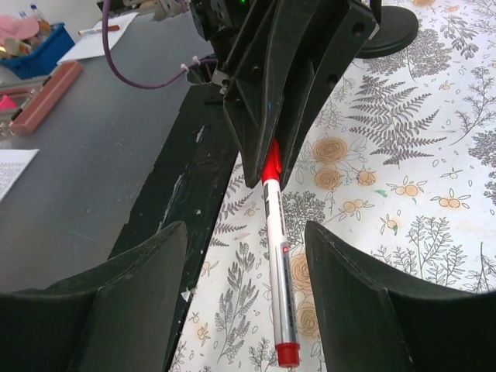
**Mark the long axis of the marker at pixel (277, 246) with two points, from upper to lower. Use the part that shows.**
(268, 140) and (288, 367)

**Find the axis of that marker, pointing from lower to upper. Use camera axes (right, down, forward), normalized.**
x=-0.01, y=-0.75, z=0.67

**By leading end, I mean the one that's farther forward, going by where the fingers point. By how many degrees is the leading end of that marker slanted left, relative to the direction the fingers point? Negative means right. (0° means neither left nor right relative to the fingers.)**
1

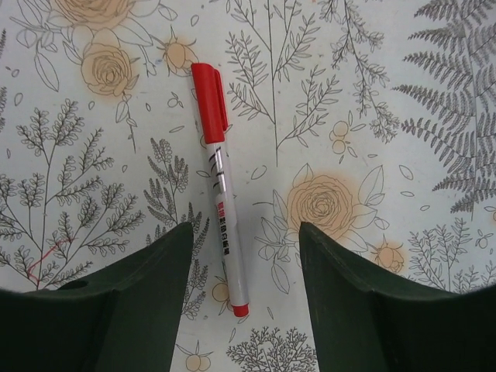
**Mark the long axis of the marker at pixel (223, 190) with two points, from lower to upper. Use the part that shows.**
(241, 316) and (205, 62)

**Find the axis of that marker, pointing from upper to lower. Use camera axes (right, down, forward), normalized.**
x=0.13, y=0.98, z=0.12

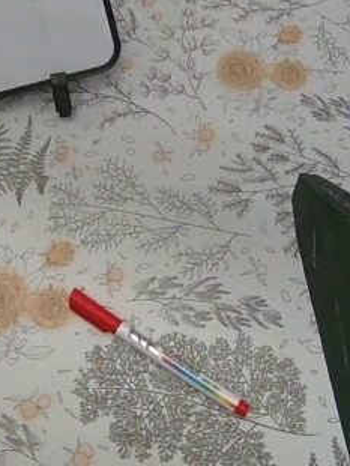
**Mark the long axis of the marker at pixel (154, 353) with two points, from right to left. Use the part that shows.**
(247, 414) and (68, 296)

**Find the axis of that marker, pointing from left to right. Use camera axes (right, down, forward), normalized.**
x=0.86, y=0.50, z=-0.10

